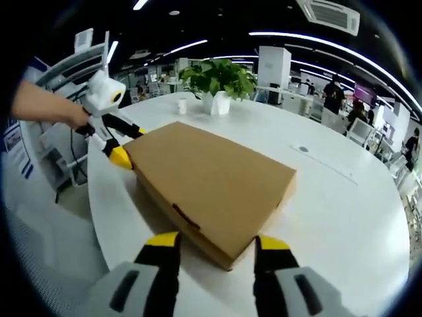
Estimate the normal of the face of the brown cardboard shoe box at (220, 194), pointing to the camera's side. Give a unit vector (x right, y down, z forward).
x=-0.06, y=-0.83, z=-0.55
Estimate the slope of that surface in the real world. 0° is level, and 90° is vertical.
2°
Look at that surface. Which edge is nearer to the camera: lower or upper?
lower
